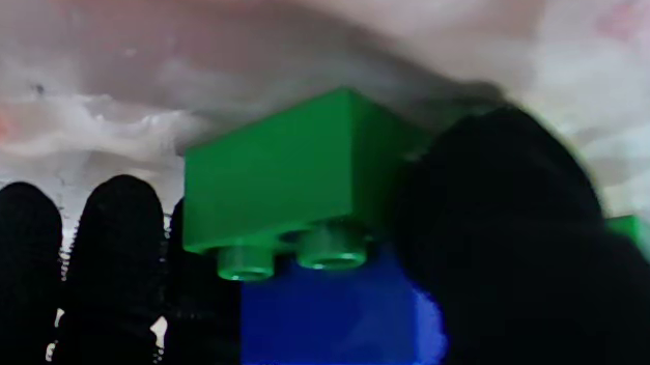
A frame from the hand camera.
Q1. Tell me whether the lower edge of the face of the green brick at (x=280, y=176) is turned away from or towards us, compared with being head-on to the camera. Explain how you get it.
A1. Normal (right, down, forward): (-0.48, -0.22, -0.85)
Result: Towards

